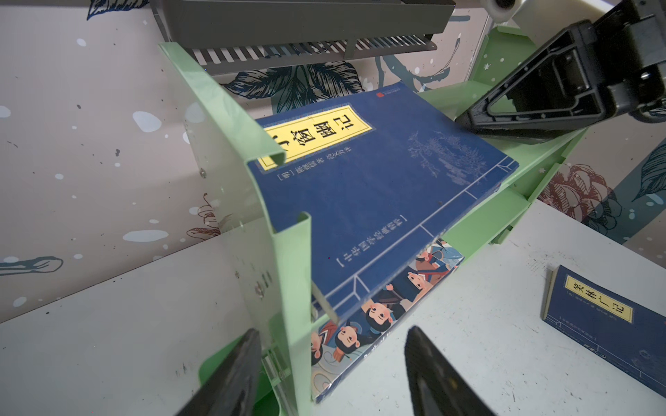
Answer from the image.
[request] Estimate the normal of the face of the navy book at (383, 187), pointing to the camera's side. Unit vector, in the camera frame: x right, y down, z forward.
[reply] [0.13, -0.62, -0.77]
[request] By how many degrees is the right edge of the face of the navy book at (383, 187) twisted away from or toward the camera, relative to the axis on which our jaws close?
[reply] 7 degrees away
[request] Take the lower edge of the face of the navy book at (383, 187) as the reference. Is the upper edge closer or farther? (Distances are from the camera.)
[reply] farther
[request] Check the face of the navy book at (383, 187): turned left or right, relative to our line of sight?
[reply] right
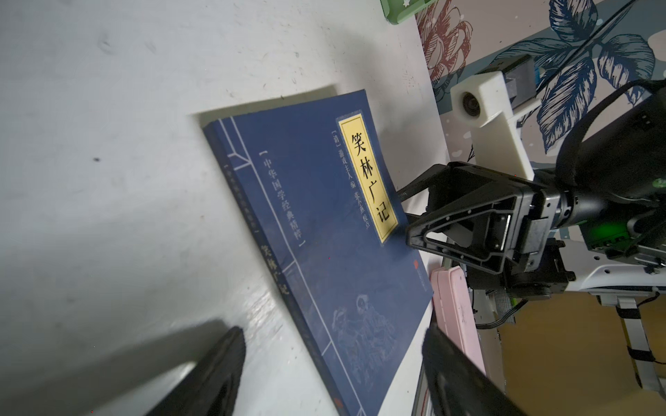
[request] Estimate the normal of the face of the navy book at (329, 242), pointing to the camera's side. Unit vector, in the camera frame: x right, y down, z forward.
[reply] [0.75, -0.12, -0.66]
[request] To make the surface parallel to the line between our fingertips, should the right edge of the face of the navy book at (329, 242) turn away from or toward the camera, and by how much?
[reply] turn it 47 degrees toward the camera
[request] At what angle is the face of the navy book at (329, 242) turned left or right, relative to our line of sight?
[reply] 47 degrees right
